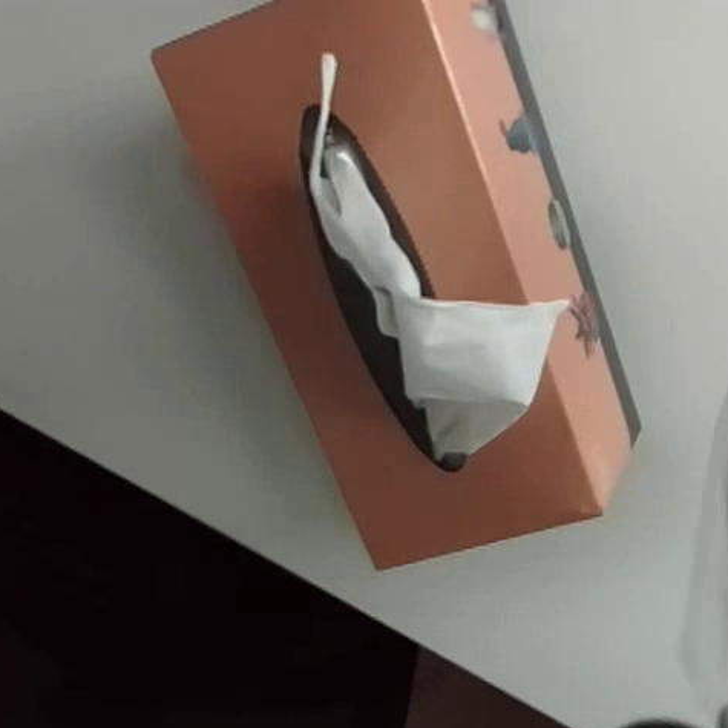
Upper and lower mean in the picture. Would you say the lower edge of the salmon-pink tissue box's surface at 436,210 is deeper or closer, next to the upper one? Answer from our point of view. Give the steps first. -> Normal (right, down, forward): x=-0.35, y=0.28, z=-0.89
Result: deeper
